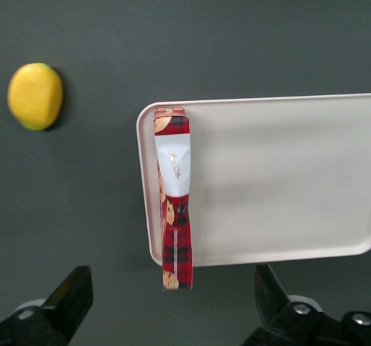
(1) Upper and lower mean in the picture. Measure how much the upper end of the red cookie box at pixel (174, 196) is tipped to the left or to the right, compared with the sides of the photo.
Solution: 2 deg left
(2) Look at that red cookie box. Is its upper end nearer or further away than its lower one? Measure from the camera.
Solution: nearer
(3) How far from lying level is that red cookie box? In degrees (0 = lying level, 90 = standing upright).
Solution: 4 deg
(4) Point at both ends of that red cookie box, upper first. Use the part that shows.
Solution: (171, 108) and (177, 289)
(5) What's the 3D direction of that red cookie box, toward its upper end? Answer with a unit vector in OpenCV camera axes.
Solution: (-0.03, -0.97, -0.24)
